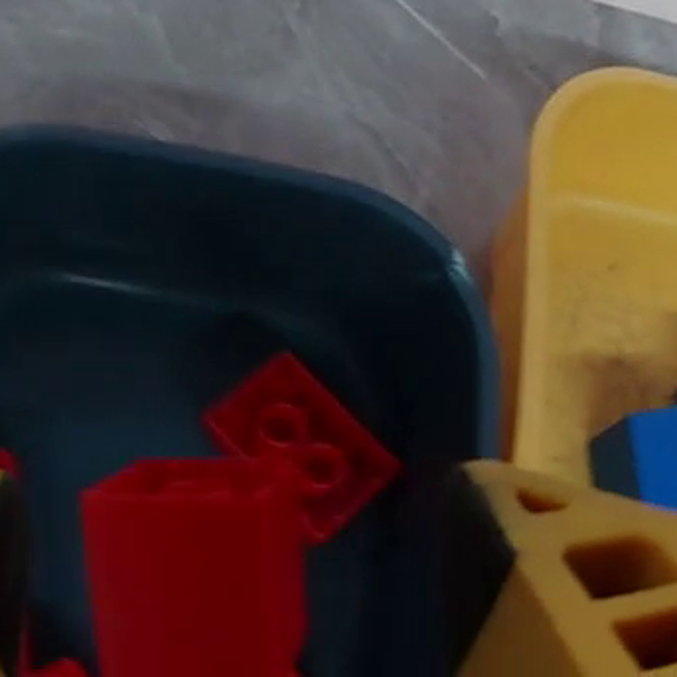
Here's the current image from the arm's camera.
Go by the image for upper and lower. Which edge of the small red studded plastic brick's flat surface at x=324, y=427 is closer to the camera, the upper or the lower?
the lower edge
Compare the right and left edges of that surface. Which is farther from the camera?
the right edge
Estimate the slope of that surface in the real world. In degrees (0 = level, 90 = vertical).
7°
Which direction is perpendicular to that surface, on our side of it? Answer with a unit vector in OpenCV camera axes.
(0.18, -0.25, -0.95)
